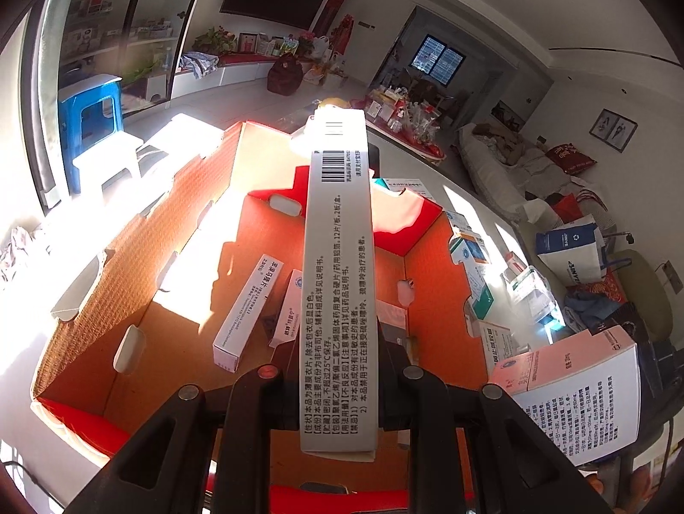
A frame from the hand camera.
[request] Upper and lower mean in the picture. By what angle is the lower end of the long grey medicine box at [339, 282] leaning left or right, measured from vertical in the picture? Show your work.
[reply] Ends: lower [336, 455]; upper [340, 109]
Result: Left by 1°
